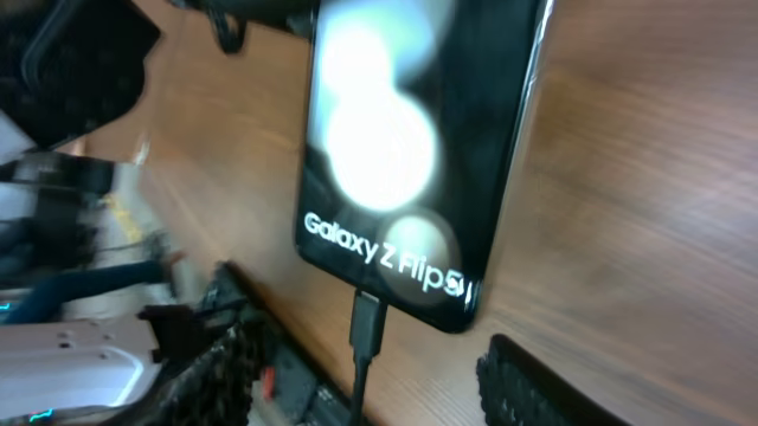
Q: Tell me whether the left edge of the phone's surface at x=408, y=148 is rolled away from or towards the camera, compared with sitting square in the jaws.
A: Away from the camera.
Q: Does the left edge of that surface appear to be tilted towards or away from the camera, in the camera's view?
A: Away from the camera.
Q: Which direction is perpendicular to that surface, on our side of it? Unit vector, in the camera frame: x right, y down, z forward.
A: x=-0.56, y=0.11, z=-0.82
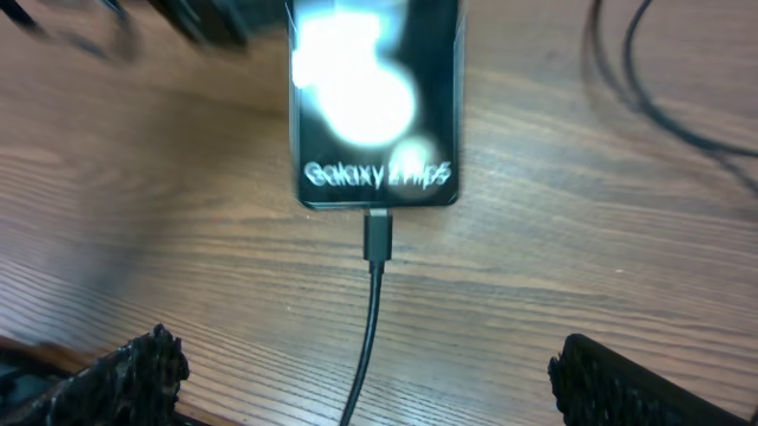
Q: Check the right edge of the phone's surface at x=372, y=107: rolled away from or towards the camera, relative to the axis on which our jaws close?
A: Away from the camera.
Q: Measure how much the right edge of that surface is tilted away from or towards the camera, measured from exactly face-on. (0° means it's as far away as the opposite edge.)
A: Away from the camera by 11 degrees.
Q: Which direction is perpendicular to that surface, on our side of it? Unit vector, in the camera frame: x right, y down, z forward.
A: x=0.20, y=0.04, z=-0.98
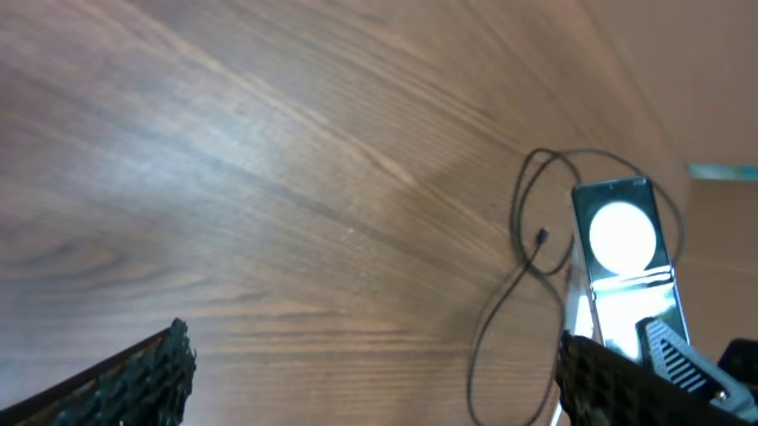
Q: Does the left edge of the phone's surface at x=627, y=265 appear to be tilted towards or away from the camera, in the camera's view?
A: Towards the camera.
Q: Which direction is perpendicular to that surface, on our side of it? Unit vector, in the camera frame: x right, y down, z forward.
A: x=0.08, y=-0.10, z=-0.99
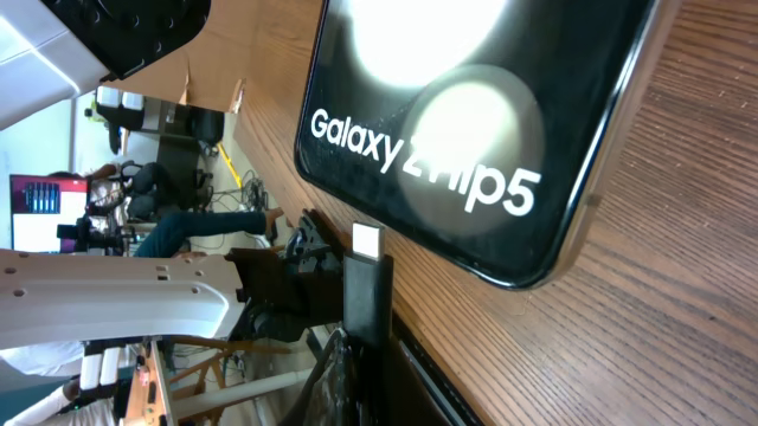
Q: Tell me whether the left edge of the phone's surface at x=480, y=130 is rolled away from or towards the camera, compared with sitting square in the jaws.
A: Away from the camera.
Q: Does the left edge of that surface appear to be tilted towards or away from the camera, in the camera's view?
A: Away from the camera.
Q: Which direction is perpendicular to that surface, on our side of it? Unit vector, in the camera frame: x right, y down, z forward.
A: x=-0.68, y=-0.01, z=-0.73
